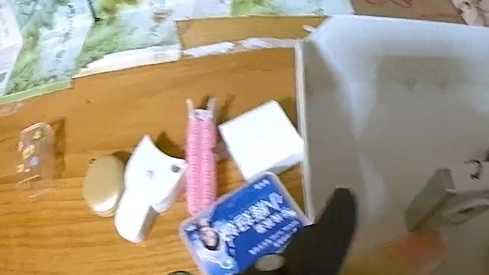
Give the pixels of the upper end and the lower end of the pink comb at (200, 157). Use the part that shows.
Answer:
(203, 97) and (202, 216)
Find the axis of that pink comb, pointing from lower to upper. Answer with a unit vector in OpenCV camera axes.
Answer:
(-0.02, -0.87, 0.49)
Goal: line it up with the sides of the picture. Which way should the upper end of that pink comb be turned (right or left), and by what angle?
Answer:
turn it 1 degree left
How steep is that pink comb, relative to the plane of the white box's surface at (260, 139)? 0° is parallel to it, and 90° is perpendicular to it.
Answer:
1 degree
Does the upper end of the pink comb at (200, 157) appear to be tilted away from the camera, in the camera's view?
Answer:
yes
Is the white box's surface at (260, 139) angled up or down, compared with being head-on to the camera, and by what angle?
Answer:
30 degrees up
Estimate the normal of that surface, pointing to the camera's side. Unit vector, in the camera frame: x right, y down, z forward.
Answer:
(-0.13, -0.50, -0.86)
